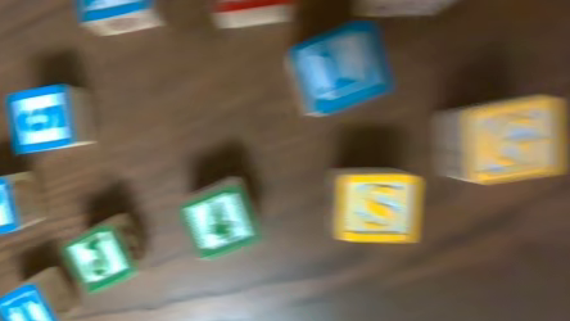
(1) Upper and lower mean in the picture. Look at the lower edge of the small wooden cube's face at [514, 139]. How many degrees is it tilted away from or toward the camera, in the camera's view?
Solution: 3° away from the camera.
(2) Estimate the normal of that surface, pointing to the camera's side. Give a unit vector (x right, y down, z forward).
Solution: x=0.05, y=0.06, z=-1.00
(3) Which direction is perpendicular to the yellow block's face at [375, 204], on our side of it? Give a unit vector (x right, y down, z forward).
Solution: x=0.05, y=0.07, z=-1.00
